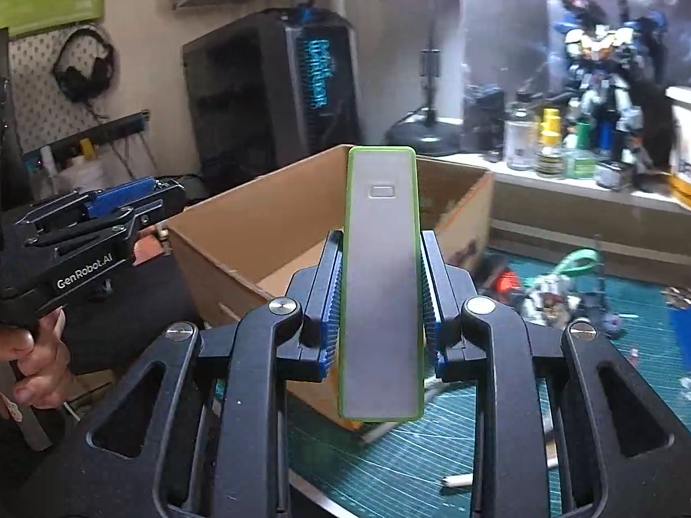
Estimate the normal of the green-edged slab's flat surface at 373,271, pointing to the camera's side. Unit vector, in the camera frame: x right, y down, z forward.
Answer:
(-0.11, -0.30, -0.95)
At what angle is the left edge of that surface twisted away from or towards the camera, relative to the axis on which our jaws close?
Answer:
Away by 2 deg
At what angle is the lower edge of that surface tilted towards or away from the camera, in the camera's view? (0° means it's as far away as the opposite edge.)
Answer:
Towards by 15 deg
